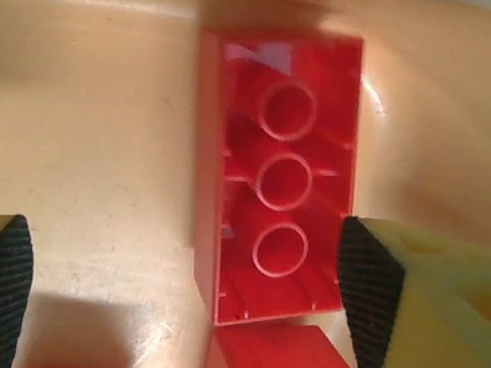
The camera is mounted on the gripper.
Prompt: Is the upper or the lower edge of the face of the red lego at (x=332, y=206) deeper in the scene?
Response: Lower

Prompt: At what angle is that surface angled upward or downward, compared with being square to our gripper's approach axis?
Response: Up by 19°

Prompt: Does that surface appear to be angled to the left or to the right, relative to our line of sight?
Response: Right

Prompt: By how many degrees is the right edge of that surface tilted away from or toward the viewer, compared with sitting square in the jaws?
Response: Away by 7°

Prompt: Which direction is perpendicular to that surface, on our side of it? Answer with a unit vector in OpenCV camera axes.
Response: x=0.22, y=0.37, z=-0.90

